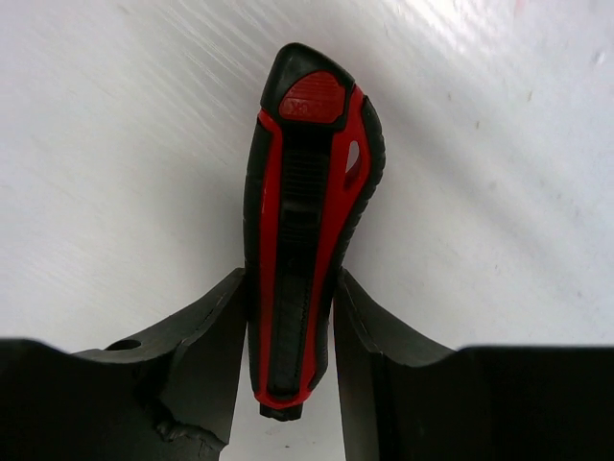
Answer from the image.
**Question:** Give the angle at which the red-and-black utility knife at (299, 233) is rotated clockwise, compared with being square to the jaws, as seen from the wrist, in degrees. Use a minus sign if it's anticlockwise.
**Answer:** 8

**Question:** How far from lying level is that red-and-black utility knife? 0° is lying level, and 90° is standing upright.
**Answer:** 2°

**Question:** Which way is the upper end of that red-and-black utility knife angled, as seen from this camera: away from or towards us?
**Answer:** towards us

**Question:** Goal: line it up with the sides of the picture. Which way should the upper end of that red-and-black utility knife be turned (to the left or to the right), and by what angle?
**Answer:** turn it to the left by 8°

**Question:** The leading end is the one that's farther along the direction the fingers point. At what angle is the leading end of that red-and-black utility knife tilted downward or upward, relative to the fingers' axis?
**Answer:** upward by 68°

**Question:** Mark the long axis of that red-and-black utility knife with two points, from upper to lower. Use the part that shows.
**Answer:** (326, 47) and (272, 419)

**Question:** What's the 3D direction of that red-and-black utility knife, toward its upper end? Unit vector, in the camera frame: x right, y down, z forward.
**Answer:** [0.14, -0.88, -0.46]

